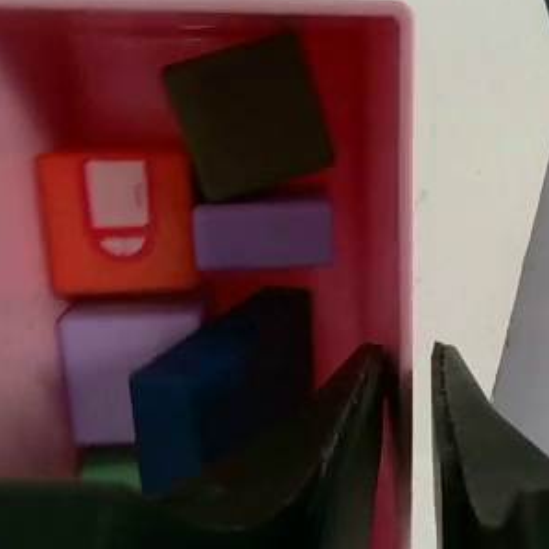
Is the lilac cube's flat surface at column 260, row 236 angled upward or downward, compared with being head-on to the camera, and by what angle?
down by 14°
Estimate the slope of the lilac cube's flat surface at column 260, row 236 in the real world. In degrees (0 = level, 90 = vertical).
50°
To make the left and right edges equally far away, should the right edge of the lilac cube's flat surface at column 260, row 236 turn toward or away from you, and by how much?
turn it toward me by 2°
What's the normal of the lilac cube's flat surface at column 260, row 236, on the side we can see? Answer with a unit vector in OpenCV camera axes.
[0.04, 0.29, -0.96]
